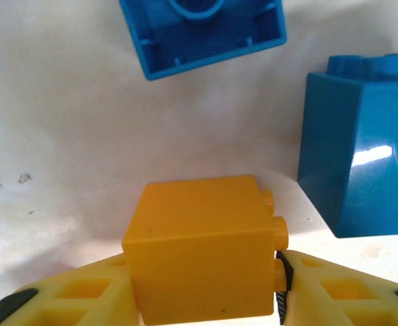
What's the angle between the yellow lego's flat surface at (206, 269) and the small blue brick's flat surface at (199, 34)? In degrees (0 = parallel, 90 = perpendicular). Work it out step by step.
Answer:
Normal (right, down, forward): x=-0.01, y=0.36, z=-0.93
Other normal: x=0.00, y=0.38, z=-0.92
Result: 1 degree
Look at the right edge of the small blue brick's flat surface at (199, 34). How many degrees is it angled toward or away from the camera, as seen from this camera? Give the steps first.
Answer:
Normal (right, down, forward): x=0.00, y=0.38, z=-0.92
Result: 0 degrees
